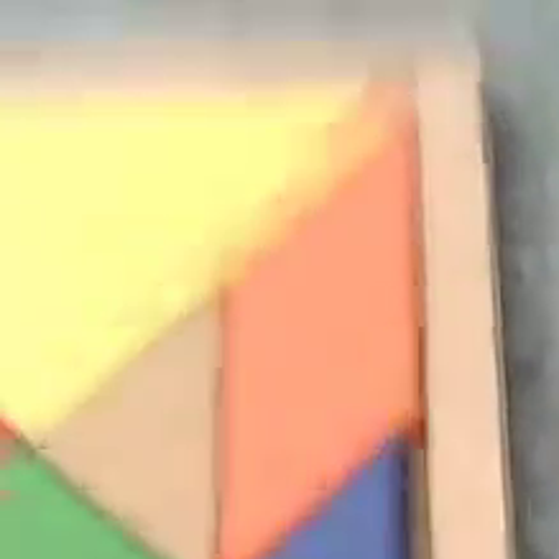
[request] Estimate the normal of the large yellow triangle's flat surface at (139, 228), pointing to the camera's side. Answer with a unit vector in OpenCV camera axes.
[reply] x=-0.28, y=-0.52, z=-0.81
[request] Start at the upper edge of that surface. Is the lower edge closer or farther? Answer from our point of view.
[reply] Closer.
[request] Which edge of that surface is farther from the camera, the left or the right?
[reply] The left edge.
